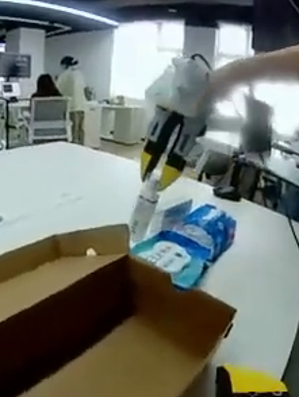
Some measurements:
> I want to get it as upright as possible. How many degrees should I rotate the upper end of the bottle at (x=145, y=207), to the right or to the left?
Turn it 8 degrees to the left
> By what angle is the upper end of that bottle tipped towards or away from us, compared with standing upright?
2 degrees away from us
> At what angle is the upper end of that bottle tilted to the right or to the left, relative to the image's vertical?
17 degrees to the right
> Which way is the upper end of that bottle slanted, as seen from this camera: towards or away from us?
Towards us
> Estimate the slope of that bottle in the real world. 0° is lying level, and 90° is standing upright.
82 degrees
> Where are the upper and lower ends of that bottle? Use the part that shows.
(x=155, y=173) and (x=134, y=241)
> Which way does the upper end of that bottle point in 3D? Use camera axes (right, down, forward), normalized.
(0.29, -0.91, -0.31)
